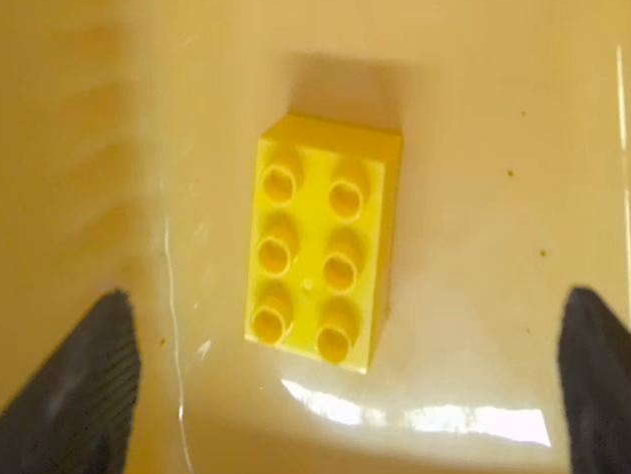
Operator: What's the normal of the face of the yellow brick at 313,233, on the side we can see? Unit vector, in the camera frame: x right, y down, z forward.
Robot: x=-0.29, y=0.41, z=-0.86
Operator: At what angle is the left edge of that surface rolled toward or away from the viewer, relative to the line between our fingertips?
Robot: Away by 15°
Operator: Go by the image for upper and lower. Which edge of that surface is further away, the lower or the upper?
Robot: Lower
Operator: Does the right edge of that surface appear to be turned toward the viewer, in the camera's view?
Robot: Yes
